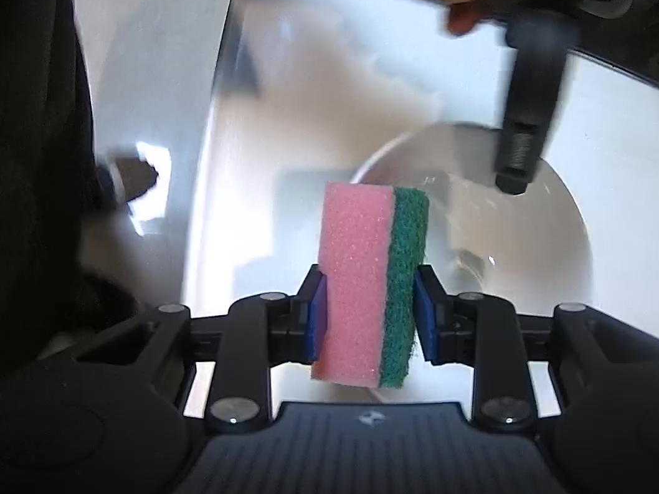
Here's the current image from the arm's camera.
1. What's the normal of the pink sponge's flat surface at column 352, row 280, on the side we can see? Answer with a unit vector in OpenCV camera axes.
x=-0.20, y=-0.07, z=-0.98
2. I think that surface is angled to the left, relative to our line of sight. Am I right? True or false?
true
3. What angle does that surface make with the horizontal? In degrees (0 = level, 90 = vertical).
24 degrees
